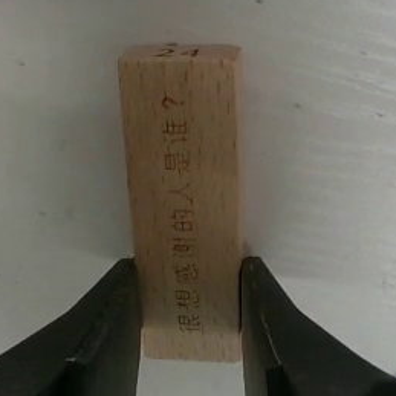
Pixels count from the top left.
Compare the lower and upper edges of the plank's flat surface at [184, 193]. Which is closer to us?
the upper edge
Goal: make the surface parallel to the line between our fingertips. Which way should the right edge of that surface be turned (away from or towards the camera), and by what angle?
turn it 3 degrees away from the camera
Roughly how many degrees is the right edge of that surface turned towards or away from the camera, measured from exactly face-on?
6 degrees towards the camera
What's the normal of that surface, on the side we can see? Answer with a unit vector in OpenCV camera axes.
(-0.08, 0.39, -0.92)
